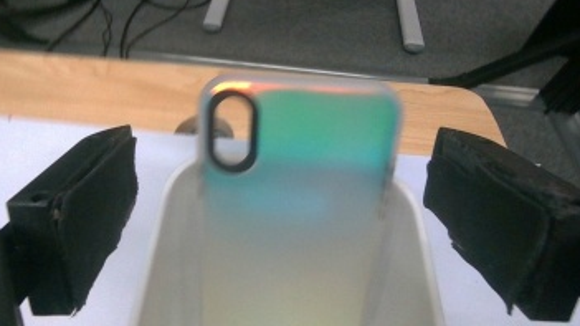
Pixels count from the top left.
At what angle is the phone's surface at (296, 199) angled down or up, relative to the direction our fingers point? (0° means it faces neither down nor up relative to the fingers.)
down by 1 degree

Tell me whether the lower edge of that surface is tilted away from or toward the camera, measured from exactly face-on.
away

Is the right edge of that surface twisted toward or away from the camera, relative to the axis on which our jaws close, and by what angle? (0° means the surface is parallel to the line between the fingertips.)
toward by 4 degrees

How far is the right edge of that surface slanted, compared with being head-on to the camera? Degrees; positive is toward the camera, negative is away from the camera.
-5

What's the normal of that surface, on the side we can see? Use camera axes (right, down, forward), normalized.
(0.06, 0.42, -0.90)

